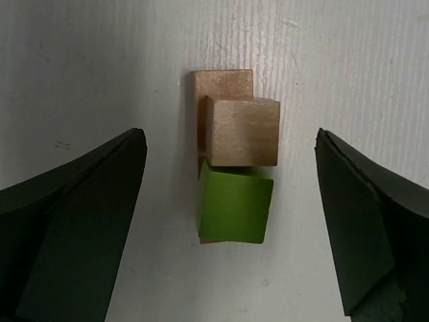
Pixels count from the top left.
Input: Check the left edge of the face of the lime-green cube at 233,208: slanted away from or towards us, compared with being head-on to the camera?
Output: towards
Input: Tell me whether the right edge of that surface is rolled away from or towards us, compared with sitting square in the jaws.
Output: away
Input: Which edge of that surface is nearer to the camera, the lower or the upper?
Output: upper
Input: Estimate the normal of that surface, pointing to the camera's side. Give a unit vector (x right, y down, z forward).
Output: x=0.09, y=0.22, z=-0.97
